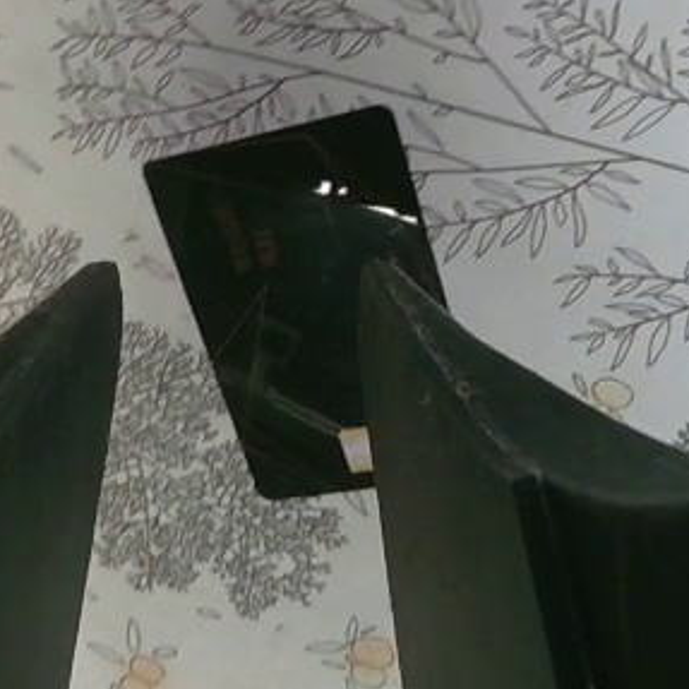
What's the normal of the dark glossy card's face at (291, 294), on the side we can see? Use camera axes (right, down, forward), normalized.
[-0.13, 0.49, -0.86]

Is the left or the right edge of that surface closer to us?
Right

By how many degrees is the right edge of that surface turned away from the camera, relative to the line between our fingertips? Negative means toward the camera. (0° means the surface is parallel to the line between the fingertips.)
-12

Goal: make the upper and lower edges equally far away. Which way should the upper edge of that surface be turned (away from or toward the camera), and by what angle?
Turn it away from the camera by 27 degrees

